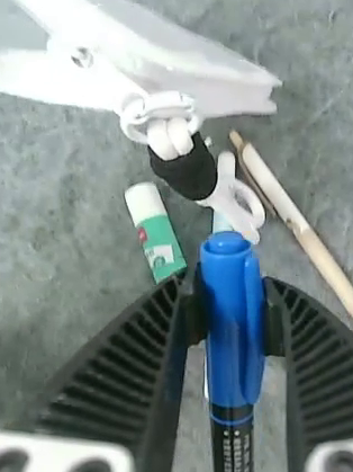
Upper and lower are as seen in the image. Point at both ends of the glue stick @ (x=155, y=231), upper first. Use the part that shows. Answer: (x=138, y=184) and (x=171, y=277)
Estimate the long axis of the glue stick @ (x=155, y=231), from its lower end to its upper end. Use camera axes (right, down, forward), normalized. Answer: x=-0.33, y=-0.89, z=0.33
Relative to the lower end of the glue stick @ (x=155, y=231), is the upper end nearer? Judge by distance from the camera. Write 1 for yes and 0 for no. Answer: 0
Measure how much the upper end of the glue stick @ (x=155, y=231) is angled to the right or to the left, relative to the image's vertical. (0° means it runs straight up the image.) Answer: To the left by 20°
